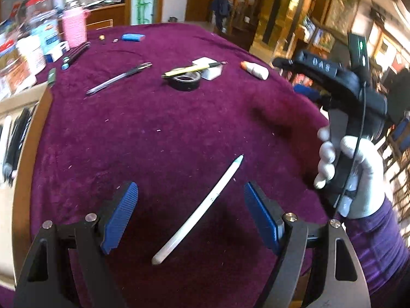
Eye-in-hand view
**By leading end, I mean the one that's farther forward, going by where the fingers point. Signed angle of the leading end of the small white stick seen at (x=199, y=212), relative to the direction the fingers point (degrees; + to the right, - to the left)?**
40

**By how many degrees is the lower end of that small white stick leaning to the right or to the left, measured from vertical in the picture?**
39° left

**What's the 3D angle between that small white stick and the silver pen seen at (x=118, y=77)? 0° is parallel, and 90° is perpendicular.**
4°

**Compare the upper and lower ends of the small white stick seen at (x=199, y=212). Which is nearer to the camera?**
lower

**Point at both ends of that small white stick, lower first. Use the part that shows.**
(x=152, y=264) and (x=242, y=155)

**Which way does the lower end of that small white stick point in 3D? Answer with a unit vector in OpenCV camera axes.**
[-0.55, 0.57, -0.61]

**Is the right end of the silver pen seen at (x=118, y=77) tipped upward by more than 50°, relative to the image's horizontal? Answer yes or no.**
no

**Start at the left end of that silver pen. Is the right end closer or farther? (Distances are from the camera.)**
farther

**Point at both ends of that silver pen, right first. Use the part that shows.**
(x=151, y=63) and (x=86, y=94)

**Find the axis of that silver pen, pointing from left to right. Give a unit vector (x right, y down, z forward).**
[0.58, -0.60, 0.55]

